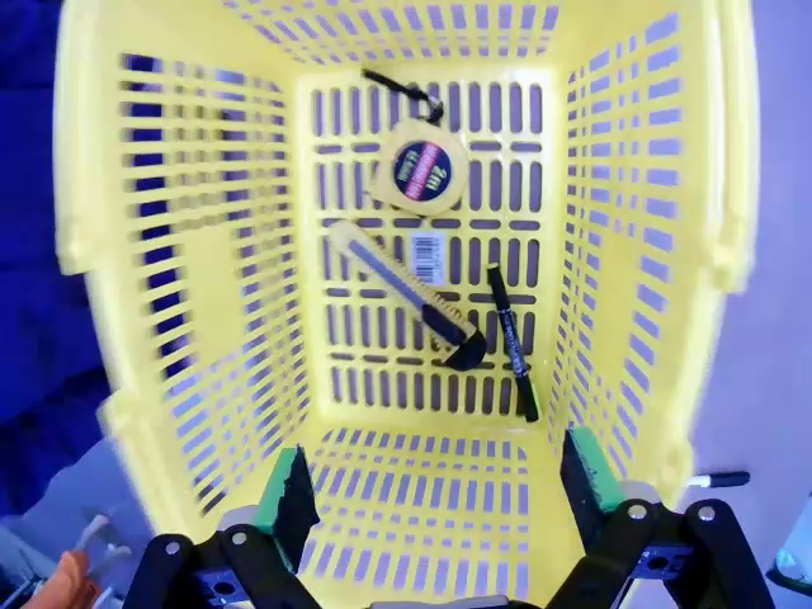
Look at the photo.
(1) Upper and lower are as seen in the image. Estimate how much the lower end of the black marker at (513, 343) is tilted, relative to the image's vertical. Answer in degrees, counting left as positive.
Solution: -15
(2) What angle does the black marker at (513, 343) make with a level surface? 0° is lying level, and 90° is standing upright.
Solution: 1°
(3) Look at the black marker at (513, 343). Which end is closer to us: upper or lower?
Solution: the upper end
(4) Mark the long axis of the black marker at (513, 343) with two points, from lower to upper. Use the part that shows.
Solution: (533, 421) and (491, 265)
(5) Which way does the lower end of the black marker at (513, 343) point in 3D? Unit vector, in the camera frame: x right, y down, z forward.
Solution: (0.31, 0.92, 0.22)
